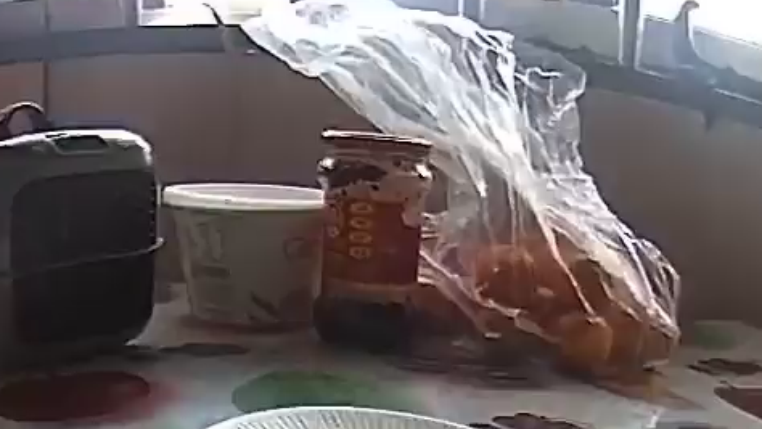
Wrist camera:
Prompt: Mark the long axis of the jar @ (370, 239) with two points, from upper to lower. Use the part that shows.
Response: (372, 131) and (366, 349)

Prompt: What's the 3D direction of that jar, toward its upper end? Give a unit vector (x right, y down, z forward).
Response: [0.05, -0.99, -0.13]

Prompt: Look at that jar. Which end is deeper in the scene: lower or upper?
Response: lower

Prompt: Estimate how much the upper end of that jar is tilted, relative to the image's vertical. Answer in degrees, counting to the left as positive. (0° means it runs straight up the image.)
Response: -1

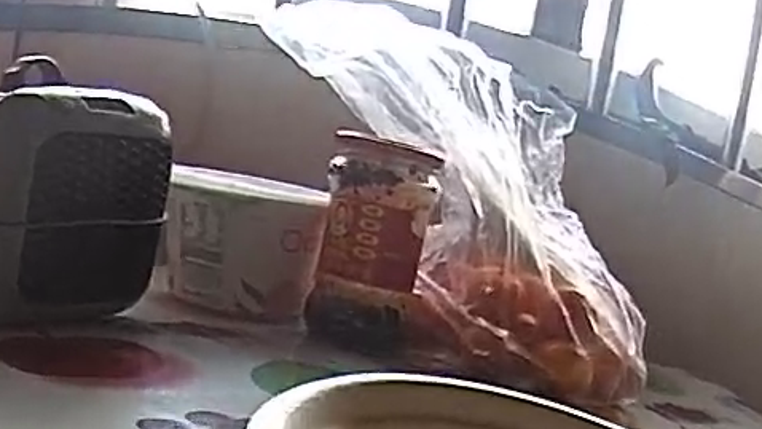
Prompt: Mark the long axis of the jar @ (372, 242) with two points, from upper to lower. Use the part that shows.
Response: (397, 141) and (346, 344)

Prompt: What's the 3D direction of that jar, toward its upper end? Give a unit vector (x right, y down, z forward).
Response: [0.26, -0.96, -0.06]

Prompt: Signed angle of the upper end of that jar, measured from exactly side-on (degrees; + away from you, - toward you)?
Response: -5

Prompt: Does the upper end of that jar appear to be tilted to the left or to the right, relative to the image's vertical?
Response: right

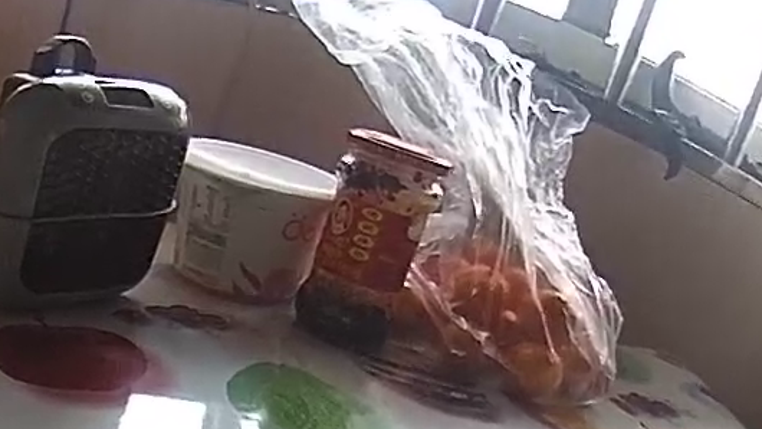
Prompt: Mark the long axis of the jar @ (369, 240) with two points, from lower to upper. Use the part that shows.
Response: (332, 340) and (406, 141)

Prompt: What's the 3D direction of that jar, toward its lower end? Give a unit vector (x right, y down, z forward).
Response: [-0.35, 0.92, 0.18]

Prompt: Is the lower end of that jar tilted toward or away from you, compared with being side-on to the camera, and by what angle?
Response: 13 degrees away

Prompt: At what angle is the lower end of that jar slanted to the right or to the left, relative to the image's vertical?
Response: 20 degrees left

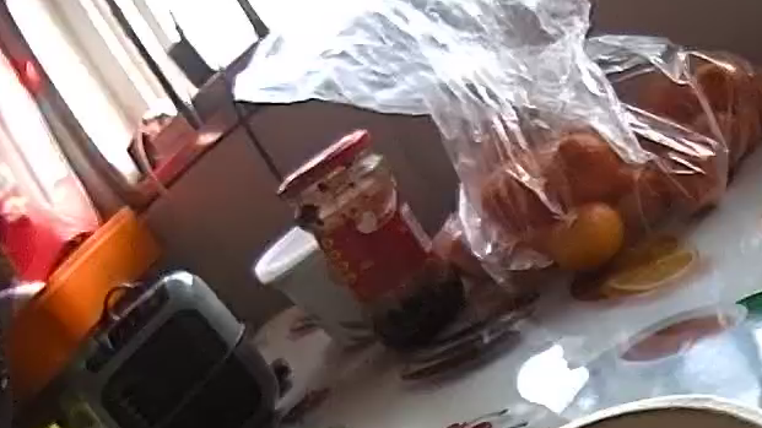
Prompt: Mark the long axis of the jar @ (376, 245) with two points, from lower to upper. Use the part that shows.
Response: (436, 337) and (317, 153)

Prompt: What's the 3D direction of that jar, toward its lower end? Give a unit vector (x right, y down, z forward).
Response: [0.54, 0.82, 0.18]

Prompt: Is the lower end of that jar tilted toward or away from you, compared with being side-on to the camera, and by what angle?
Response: 13 degrees away

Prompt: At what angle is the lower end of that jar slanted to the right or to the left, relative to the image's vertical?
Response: 33 degrees right

